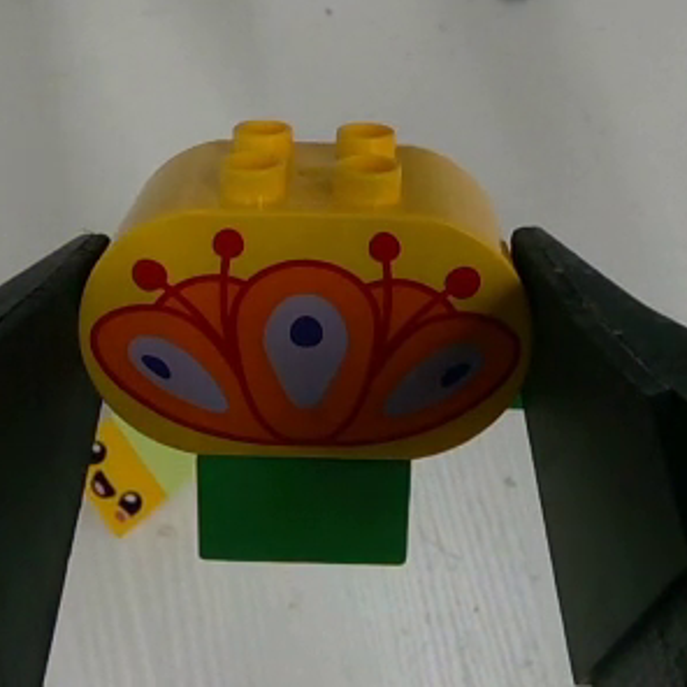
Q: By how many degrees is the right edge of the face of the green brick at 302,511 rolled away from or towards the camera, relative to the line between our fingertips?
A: 0°.
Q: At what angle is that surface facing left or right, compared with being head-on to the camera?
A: 3° left.
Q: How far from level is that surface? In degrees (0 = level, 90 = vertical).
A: 36°.
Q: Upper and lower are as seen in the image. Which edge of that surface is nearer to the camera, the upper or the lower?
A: The upper edge.
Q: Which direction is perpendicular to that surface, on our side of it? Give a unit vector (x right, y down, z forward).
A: (0.00, 0.47, -0.89)
